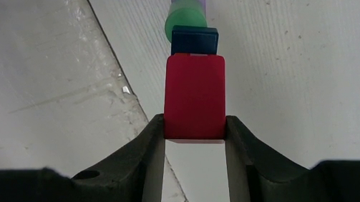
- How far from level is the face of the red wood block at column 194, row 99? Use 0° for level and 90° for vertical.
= 39°.
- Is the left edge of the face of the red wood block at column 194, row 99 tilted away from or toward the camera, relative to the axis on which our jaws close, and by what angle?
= 1° toward the camera.
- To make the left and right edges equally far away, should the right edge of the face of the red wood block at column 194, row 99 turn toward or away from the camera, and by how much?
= Turn it 1° away from the camera.
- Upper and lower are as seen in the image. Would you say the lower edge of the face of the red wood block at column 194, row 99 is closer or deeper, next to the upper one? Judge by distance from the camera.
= Closer.
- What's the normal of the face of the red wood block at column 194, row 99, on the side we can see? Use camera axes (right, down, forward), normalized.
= [-0.06, -0.17, -0.98]
